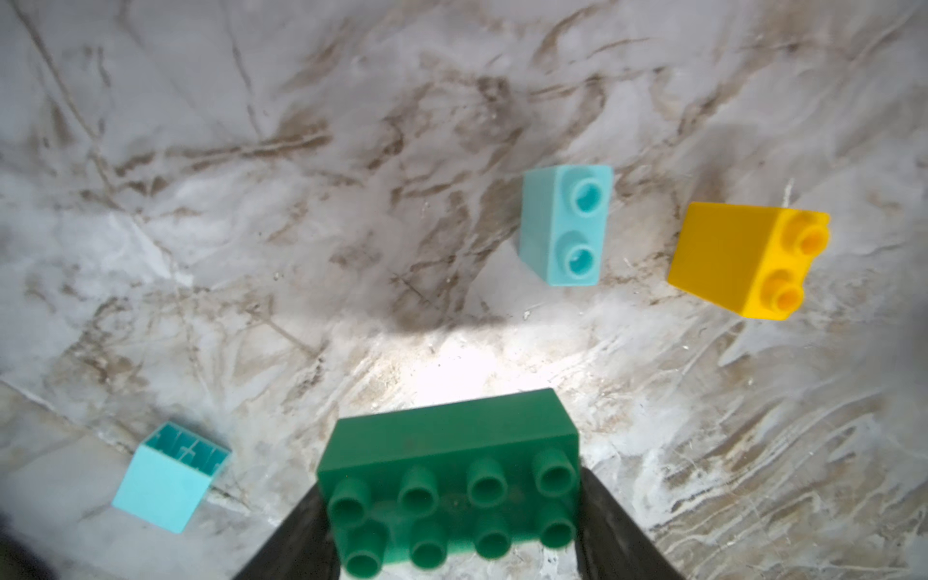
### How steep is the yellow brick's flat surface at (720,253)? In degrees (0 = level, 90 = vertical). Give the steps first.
Normal (right, down, forward): (-0.99, -0.05, -0.09)
Up: (0.05, 0.29, -0.96)
Result: 89 degrees

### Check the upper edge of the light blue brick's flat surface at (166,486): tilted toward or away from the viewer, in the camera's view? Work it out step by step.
Normal (right, down, forward): (0.03, 0.29, -0.96)
Result: toward the viewer

